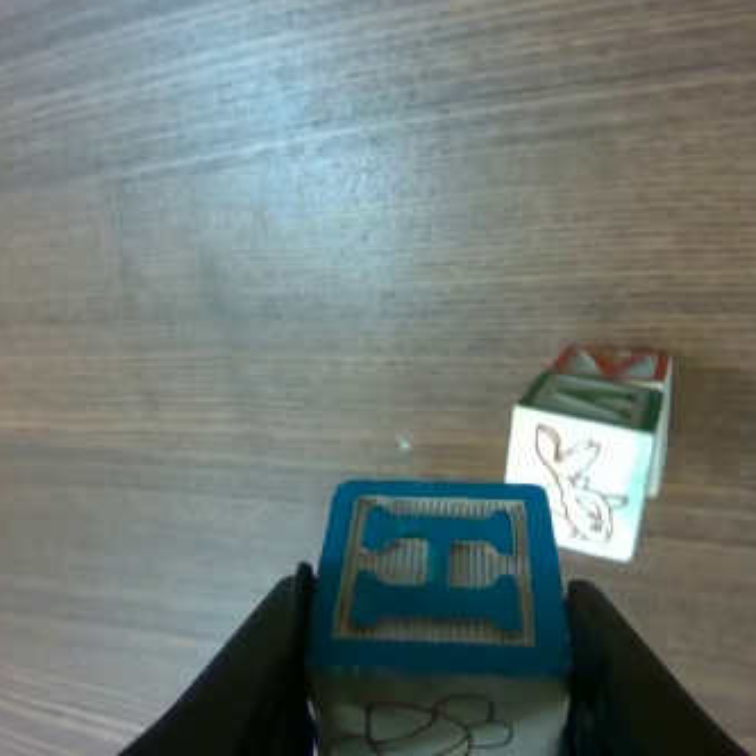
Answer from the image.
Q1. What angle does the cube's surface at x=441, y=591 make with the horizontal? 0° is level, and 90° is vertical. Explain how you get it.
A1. Normal (right, down, forward): [-0.07, -0.75, -0.65]
Up: [-0.43, 0.28, -0.86]
Result: 68°

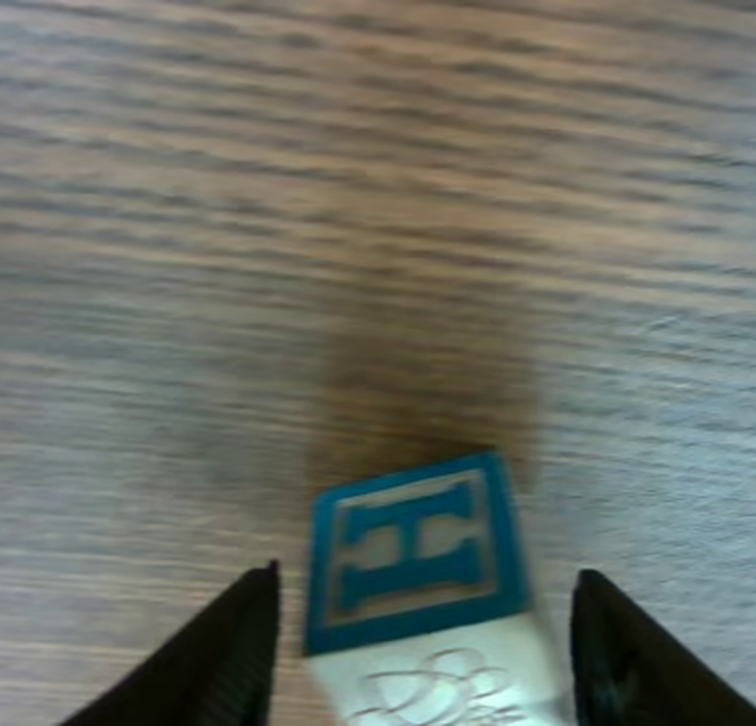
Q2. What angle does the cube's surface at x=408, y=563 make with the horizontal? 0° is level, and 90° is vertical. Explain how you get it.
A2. Normal (right, down, forward): [-0.31, -0.75, -0.59]
Up: [-0.03, 0.51, -0.86]
Result: 83°

